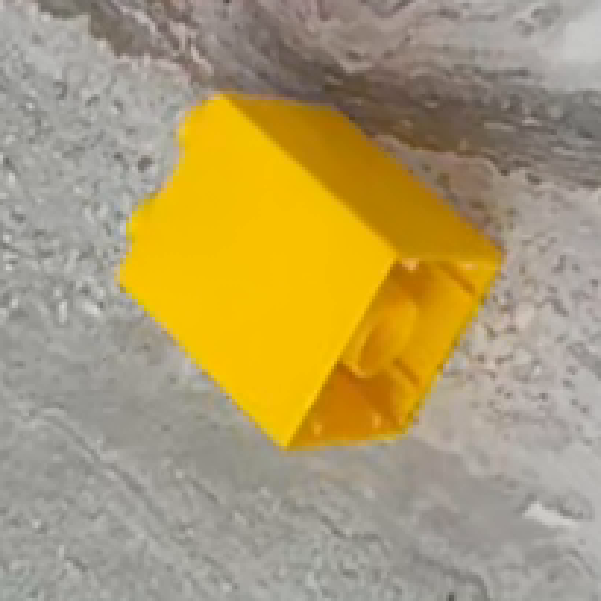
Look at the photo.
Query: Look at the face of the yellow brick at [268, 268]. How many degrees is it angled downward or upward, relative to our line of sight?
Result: 0 deg
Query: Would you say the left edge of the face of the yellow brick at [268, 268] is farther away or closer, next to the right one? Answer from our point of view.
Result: Farther away
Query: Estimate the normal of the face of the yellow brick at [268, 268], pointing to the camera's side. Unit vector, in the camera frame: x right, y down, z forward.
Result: x=-0.56, y=0.01, z=-0.83
